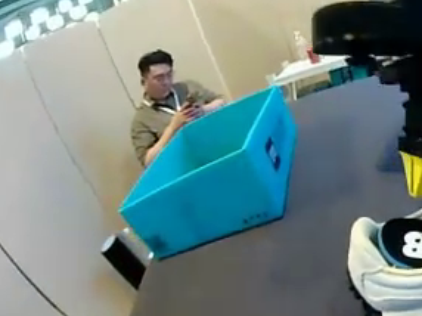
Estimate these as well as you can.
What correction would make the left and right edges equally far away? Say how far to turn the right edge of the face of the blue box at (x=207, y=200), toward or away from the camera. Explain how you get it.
Normal (right, down, forward): [-0.26, 0.49, -0.83]
Result: Turn it away from the camera by 18 degrees

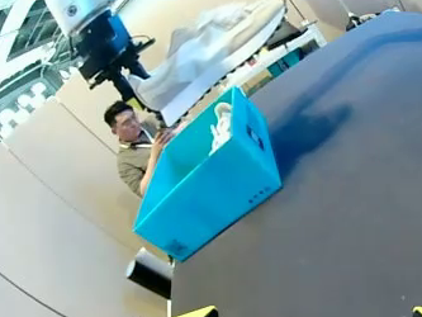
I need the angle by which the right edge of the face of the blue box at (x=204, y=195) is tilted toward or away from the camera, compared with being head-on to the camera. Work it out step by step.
Normal (right, down, forward): [-0.03, 0.50, -0.87]
Result: Toward by 2 degrees

